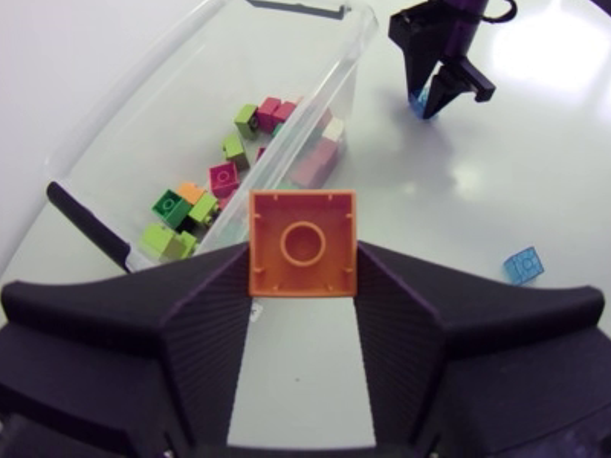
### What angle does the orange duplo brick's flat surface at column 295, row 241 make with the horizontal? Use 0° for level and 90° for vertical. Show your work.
Normal (right, down, forward): (0.03, -0.07, -1.00)
Up: (-0.12, -0.41, -0.91)
Result: 22°

